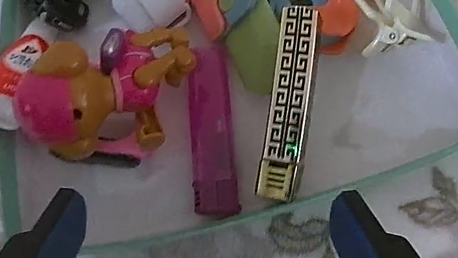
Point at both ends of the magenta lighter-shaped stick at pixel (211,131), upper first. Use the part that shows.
(206,46) and (216,217)
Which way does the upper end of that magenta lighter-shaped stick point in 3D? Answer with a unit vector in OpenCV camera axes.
x=-0.07, y=-0.95, z=0.29
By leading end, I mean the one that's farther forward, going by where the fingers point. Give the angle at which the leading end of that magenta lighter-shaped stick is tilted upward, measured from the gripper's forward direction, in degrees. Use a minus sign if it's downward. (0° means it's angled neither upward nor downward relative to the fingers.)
52
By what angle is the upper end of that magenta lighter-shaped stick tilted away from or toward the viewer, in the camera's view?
18° away from the viewer.
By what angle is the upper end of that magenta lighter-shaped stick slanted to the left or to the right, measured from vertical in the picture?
3° to the left.
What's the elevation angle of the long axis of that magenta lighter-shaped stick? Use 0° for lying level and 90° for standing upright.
1°.
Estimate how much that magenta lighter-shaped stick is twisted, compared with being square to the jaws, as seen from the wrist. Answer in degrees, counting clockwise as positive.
-4
